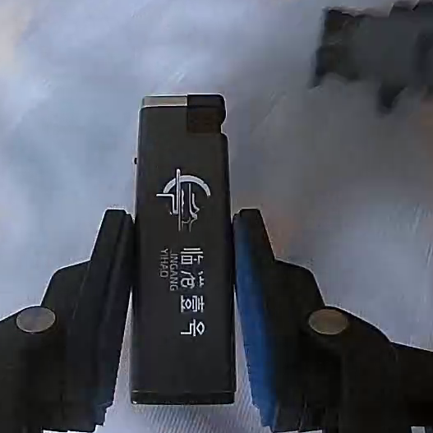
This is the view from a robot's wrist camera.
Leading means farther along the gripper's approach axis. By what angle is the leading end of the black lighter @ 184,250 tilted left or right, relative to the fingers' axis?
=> right by 1 degree
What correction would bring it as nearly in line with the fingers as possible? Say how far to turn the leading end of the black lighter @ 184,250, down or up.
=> turn it down by 36 degrees
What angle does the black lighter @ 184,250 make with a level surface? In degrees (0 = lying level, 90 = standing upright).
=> 5 degrees
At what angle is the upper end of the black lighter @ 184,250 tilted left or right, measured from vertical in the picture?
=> 0 degrees
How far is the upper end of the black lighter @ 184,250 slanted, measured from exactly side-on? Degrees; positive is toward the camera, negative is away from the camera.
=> -23
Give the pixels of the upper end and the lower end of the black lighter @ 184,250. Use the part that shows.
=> 183,94 and 184,406
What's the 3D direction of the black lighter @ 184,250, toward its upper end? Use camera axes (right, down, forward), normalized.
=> x=-0.04, y=-0.91, z=0.42
